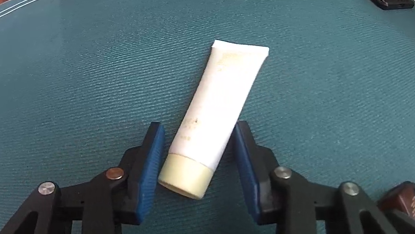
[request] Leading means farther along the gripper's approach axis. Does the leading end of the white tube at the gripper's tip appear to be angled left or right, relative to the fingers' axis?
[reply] right
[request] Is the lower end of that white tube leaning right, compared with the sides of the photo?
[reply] no
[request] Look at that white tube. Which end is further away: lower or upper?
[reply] upper
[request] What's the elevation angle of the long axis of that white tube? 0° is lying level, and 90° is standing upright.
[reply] 3°
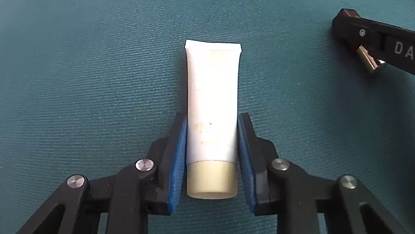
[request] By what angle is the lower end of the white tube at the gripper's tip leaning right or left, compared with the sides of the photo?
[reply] 0°
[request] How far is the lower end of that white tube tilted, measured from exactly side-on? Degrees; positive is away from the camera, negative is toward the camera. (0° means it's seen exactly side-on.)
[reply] -26
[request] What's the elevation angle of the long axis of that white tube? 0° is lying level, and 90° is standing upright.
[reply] 0°
